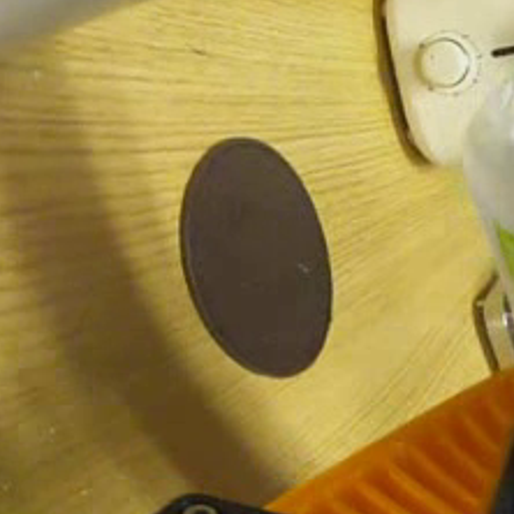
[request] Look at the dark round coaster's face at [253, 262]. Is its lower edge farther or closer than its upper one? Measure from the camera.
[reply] Closer.
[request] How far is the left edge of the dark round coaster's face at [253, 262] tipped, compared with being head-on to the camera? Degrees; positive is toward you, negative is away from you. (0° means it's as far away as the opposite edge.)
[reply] 56
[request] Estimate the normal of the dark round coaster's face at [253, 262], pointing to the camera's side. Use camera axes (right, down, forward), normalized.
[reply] [0.83, -0.11, -0.55]
